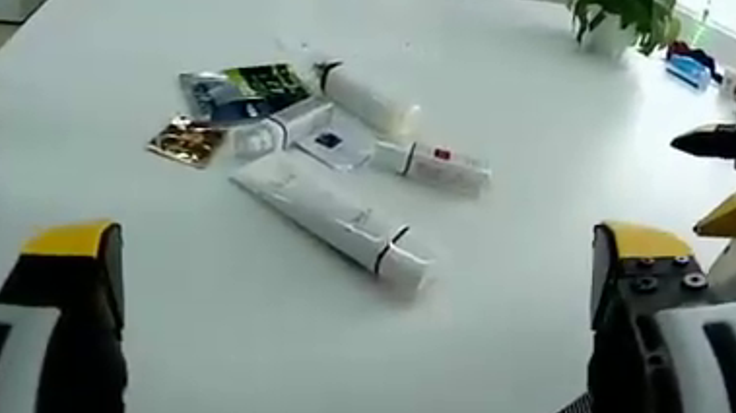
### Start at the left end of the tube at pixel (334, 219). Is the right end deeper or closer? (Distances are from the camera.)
closer

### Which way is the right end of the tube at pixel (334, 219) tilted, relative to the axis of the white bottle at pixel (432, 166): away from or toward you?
toward me

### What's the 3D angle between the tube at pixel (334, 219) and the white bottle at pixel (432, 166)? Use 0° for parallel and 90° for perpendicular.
26 degrees

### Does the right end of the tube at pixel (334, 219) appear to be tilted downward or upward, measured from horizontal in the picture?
downward

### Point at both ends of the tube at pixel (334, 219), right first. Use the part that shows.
(428, 274) and (244, 158)

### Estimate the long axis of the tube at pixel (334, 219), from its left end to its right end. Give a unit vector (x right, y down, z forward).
[0.77, 0.45, -0.45]

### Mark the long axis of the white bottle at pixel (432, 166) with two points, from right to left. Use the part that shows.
(489, 181) and (375, 149)

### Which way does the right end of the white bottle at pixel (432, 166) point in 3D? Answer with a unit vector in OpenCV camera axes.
[0.95, 0.31, -0.06]

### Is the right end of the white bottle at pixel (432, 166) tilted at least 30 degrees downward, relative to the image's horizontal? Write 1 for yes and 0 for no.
0

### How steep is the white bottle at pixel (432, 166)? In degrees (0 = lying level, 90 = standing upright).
0 degrees

